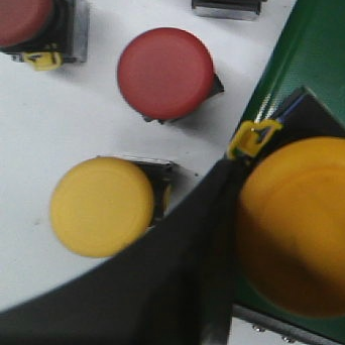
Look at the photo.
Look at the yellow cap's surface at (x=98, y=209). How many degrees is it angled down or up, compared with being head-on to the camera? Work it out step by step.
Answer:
Normal (right, down, forward): (-0.12, 0.06, -0.99)
Result: down by 7°
